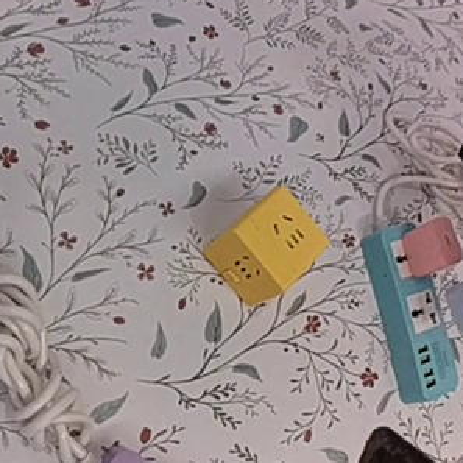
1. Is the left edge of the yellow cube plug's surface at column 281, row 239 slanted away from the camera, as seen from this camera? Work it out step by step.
Normal (right, down, forward): x=0.41, y=-0.30, z=-0.86
Result: No
